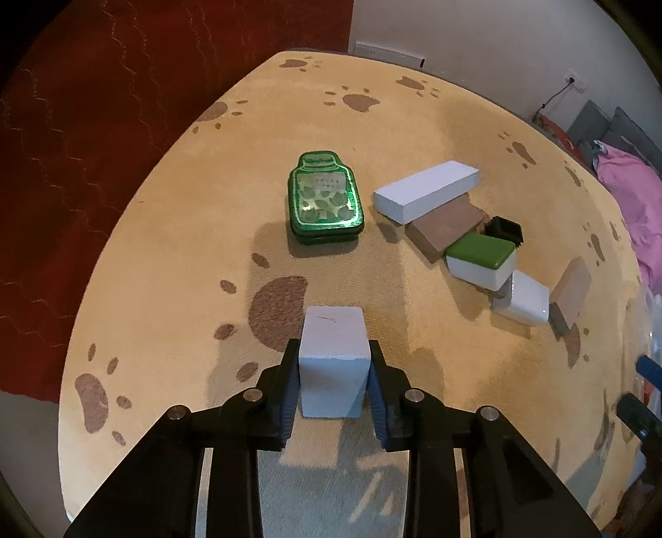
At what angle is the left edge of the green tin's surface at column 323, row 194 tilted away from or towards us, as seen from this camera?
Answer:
3 deg towards us
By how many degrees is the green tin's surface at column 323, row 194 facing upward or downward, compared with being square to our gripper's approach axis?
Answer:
34 deg upward
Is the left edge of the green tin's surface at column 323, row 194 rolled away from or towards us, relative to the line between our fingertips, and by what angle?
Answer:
3 deg towards us
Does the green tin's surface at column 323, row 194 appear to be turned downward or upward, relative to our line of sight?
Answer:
upward
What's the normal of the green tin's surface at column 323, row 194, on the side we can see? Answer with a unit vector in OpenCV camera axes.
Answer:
(0.06, -0.36, -0.93)
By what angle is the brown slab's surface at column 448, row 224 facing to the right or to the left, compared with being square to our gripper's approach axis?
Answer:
4 deg to the right
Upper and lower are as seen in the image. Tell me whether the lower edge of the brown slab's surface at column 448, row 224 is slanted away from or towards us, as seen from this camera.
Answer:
towards us
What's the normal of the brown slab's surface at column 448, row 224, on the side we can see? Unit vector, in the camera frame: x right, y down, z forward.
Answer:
(0.07, -0.41, -0.91)
